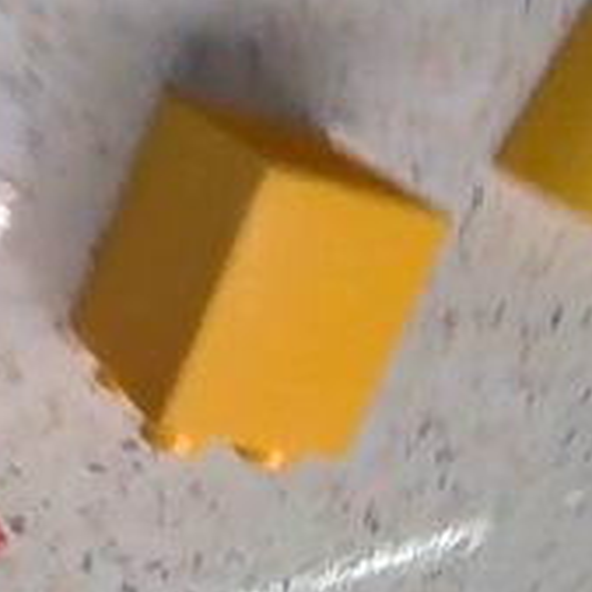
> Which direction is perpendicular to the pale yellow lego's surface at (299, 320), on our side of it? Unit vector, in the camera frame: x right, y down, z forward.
x=0.49, y=0.42, z=-0.76
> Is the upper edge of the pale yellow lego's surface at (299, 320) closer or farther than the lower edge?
closer
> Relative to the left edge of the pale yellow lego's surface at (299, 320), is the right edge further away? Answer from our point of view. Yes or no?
yes
